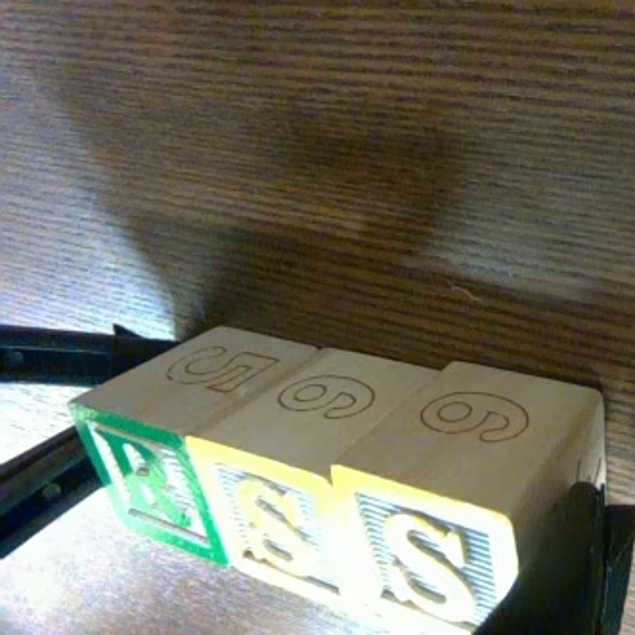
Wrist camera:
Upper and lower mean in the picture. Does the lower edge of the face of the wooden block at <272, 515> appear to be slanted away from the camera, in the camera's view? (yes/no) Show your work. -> Normal (right, down, forward): (-0.67, 0.43, -0.60)
Result: Yes.
